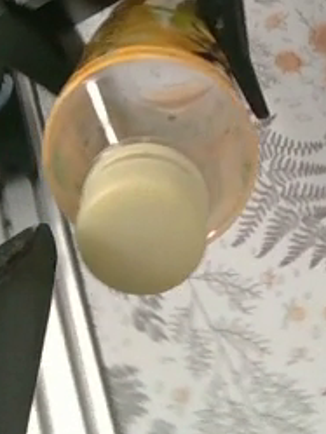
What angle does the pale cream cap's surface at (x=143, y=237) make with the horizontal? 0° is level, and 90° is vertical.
47 degrees
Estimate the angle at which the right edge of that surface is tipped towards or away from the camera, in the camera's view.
towards the camera by 4 degrees
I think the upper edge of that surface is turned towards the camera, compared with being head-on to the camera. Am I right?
yes
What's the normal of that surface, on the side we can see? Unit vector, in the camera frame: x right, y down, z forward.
x=-0.03, y=0.38, z=-0.92
